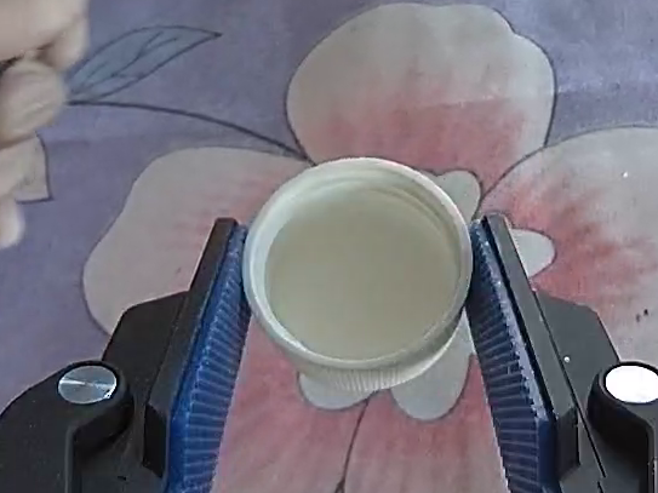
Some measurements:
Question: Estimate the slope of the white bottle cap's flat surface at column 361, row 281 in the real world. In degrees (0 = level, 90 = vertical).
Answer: 18 deg

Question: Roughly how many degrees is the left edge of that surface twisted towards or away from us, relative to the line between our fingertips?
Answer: Away from us by 4 deg

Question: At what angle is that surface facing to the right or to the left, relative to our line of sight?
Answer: To the left by 3 deg

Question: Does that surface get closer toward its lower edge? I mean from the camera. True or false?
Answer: True

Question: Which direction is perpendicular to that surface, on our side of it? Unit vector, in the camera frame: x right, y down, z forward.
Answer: x=-0.09, y=-0.24, z=-0.97

